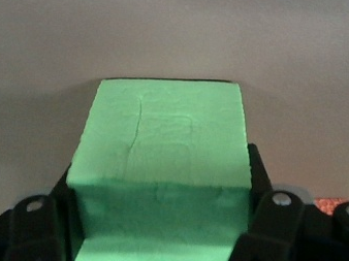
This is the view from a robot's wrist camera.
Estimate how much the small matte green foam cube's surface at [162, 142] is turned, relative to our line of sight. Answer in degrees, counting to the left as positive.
-2
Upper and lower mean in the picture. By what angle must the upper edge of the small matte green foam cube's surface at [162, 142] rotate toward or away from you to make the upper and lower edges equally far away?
turn it 50 degrees toward me
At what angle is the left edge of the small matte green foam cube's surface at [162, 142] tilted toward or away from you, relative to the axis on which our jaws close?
4 degrees toward me
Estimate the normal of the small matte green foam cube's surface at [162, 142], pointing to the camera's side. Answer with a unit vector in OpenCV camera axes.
x=0.03, y=-0.78, z=-0.62
